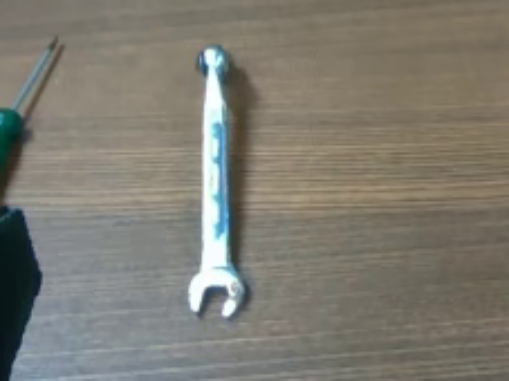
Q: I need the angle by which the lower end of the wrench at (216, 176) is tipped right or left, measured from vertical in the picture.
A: 0°.
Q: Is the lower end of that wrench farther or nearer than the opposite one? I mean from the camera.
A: Nearer.
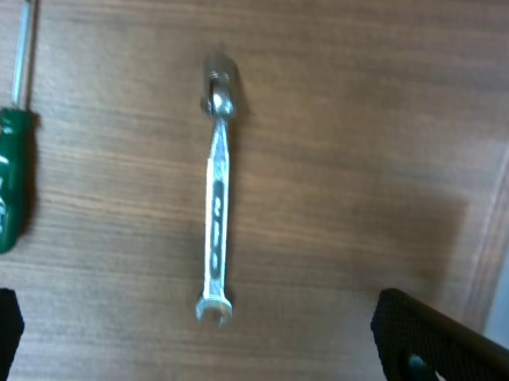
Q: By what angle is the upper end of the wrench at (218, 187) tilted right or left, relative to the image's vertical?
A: 2° right.
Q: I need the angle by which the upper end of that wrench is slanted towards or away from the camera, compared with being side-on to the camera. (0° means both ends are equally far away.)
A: 20° towards the camera.
